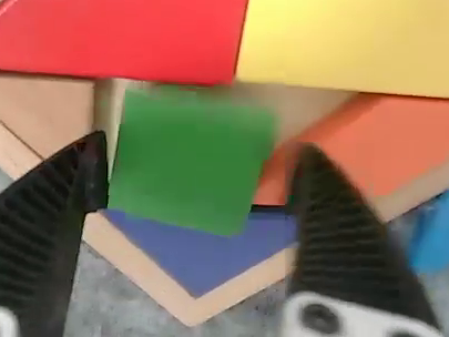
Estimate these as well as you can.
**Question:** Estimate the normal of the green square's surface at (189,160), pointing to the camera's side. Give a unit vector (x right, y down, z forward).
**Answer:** x=0.09, y=0.56, z=-0.82

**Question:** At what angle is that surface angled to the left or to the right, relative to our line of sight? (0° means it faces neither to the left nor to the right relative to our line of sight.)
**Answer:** 2° to the right

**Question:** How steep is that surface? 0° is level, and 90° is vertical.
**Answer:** 4°

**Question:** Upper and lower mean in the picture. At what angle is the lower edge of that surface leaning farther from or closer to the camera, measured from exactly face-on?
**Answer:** 33° farther from the camera

